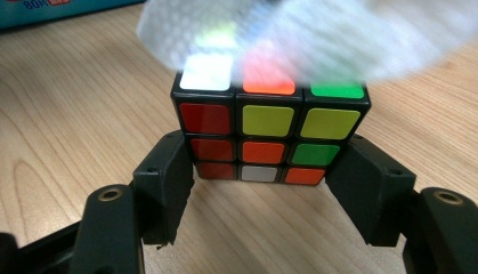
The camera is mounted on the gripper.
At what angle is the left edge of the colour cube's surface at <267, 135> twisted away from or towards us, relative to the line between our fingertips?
Away by 4°

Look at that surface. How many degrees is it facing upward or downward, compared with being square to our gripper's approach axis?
Down by 36°

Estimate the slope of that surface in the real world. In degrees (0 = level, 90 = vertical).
88°

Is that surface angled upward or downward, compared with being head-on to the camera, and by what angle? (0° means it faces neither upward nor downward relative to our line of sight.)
Down by 54°

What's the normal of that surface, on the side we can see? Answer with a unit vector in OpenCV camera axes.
[-0.06, 0.81, -0.58]

